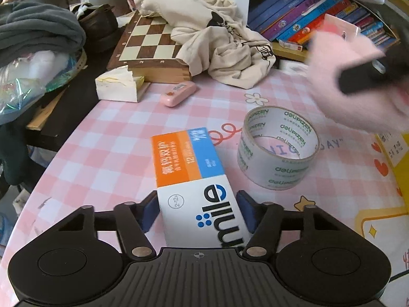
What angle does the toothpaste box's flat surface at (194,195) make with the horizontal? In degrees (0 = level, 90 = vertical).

2 degrees

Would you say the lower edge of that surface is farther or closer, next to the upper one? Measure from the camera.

closer

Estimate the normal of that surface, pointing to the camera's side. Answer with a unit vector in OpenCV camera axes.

[0.01, -0.67, -0.74]

